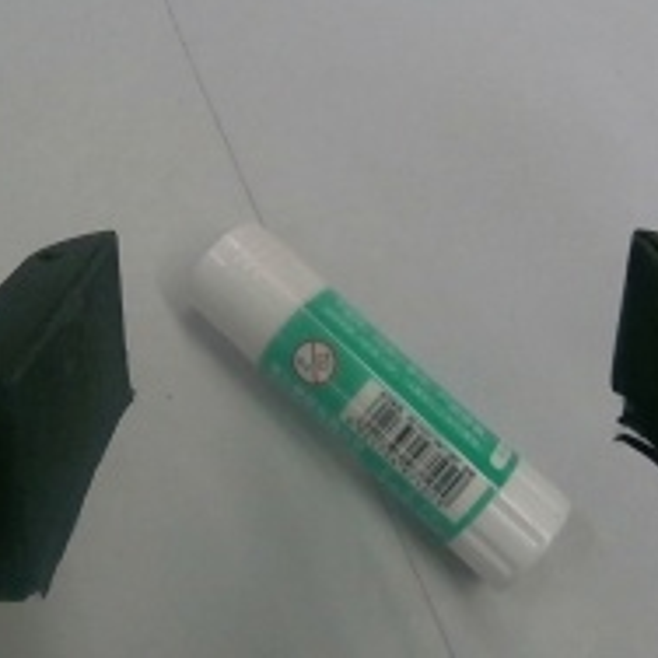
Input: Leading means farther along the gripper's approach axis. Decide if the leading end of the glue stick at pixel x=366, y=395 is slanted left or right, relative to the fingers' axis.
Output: Left
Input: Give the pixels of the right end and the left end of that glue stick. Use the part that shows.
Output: x=537, y=560 and x=212, y=246
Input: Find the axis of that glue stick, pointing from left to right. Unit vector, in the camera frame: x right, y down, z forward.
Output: x=0.72, y=0.68, z=-0.14
